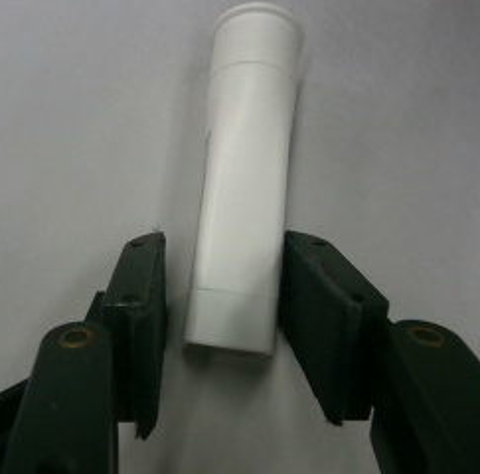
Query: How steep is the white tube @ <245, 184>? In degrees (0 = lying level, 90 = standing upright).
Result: 2°
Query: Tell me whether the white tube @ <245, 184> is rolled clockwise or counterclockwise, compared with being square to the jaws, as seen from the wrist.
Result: clockwise
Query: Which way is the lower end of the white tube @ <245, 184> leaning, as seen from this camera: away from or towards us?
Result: towards us
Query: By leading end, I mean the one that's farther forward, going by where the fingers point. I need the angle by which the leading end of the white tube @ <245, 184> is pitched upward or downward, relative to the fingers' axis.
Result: 54° upward
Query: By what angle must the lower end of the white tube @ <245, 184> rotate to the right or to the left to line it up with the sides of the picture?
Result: turn it 6° to the right
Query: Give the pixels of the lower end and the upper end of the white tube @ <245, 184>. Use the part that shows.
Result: <229, 349> and <263, 2>
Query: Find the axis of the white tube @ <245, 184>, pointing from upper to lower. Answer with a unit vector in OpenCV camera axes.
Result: [-0.09, 0.94, -0.32]
